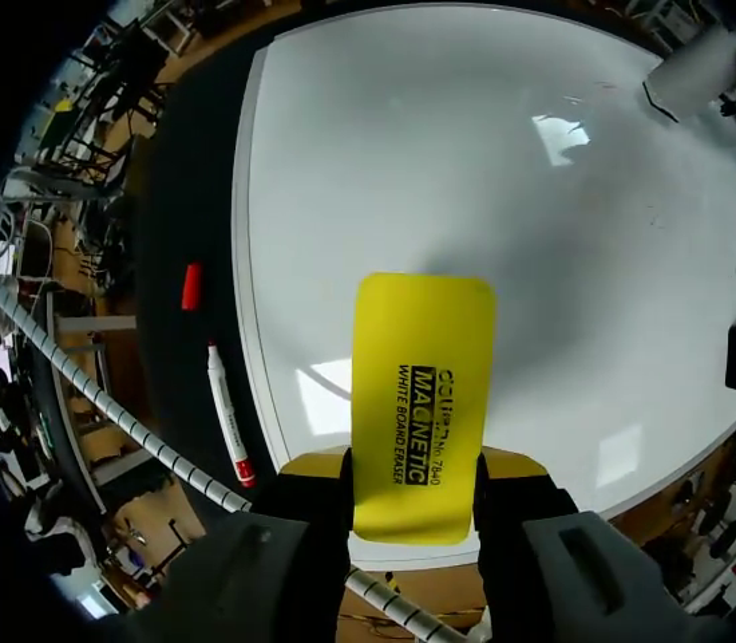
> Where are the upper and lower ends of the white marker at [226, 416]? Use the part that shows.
[210, 342] and [250, 487]
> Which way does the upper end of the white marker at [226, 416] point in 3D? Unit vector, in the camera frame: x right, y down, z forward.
x=-0.15, y=-0.99, z=0.01
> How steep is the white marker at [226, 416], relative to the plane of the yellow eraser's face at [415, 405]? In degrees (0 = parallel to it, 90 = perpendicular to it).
6 degrees.
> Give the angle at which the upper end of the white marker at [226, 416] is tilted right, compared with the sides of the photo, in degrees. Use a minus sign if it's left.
-16
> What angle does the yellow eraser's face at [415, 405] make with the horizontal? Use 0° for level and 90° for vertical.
7 degrees.
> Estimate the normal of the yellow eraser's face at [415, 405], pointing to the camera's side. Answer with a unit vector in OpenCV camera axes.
x=-0.17, y=-0.09, z=-0.98
